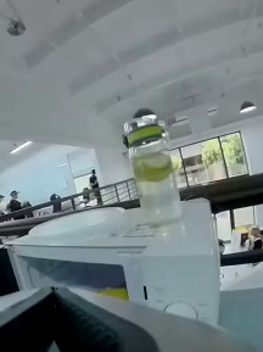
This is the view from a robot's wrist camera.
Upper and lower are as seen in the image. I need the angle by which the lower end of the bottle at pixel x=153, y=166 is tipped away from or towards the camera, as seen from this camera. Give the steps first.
Ends: lower x=162, y=222; upper x=139, y=110
Axis, upper to lower (right, down, forward): [0.20, 0.98, 0.05]
Result: Away by 2°
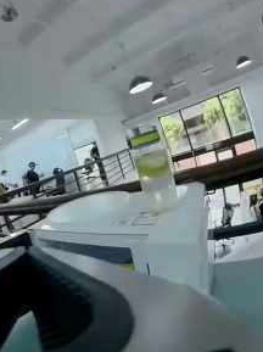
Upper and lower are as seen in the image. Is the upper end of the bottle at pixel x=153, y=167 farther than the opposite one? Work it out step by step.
Ends: upper x=138, y=126; lower x=166, y=209
Axis, lower to upper (right, down, forward): [-0.31, -0.93, -0.21]
Result: No
